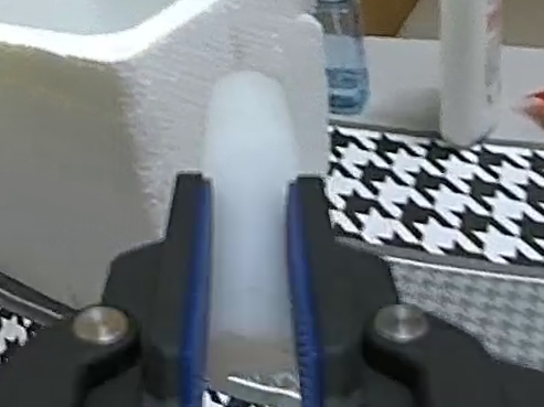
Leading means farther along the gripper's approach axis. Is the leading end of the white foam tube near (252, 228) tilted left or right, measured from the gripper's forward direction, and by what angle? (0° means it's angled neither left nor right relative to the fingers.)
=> 0 degrees.
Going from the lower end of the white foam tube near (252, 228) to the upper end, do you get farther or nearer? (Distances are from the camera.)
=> Farther.
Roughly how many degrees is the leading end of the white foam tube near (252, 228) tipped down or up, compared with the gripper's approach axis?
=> Up by 20 degrees.
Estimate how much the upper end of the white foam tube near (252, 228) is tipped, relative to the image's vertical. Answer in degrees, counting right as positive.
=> 0
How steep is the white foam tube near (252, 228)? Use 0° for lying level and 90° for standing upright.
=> 13 degrees.
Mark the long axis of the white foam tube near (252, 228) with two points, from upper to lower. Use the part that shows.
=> (251, 71) and (253, 384)
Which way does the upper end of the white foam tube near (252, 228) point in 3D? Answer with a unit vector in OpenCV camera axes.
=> [-0.03, -0.78, 0.63]
